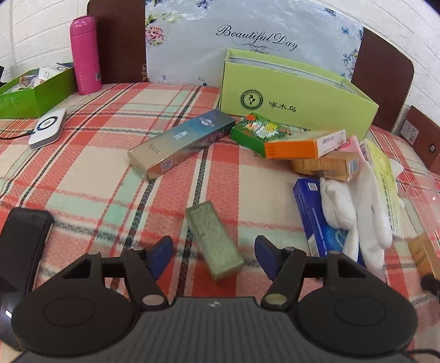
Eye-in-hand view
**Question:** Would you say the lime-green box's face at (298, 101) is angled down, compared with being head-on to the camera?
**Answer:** yep

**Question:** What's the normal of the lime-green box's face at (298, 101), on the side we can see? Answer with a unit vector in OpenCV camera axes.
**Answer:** [-0.08, 0.73, -0.68]

